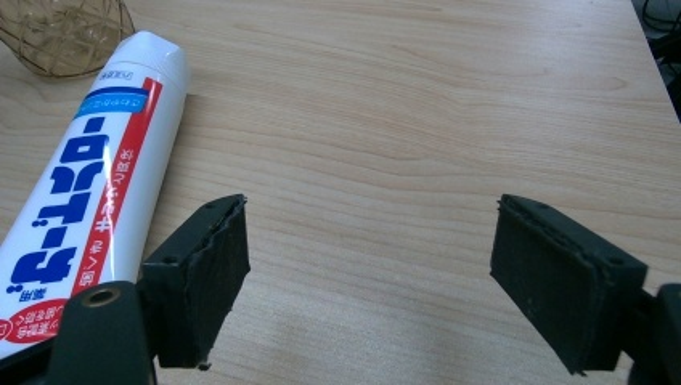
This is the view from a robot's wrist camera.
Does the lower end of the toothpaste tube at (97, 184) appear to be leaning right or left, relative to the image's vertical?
left
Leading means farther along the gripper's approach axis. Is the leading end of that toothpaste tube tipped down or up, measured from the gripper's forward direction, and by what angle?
46 degrees up
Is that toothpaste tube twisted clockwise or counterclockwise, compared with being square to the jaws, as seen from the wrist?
clockwise
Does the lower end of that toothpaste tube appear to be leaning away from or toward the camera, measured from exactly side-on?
toward
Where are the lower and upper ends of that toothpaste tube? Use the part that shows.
(11, 360) and (167, 40)
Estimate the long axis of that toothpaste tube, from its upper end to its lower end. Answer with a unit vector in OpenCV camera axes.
x=-0.10, y=0.89, z=-0.45
